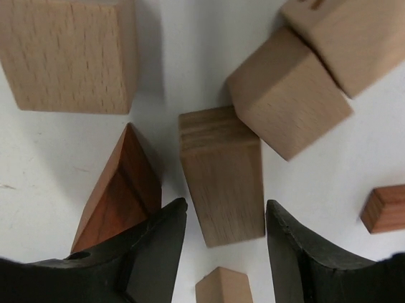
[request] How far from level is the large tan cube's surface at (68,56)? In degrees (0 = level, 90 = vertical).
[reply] 3 deg
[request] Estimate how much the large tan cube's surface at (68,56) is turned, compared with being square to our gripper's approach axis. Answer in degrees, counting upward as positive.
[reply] 10
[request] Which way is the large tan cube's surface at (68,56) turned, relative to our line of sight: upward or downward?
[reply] Downward
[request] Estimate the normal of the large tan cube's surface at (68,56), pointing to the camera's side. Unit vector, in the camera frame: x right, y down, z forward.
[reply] x=0.11, y=0.58, z=-0.80
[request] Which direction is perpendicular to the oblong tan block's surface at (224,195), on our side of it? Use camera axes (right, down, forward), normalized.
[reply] x=0.05, y=0.59, z=-0.81
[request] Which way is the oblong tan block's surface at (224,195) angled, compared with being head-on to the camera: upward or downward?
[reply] Downward
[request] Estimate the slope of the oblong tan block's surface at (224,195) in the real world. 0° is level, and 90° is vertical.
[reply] 1 deg
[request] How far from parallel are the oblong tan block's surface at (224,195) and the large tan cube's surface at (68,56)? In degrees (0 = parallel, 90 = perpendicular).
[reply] 4 deg
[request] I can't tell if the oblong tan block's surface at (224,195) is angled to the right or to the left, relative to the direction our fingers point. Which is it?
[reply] To the right
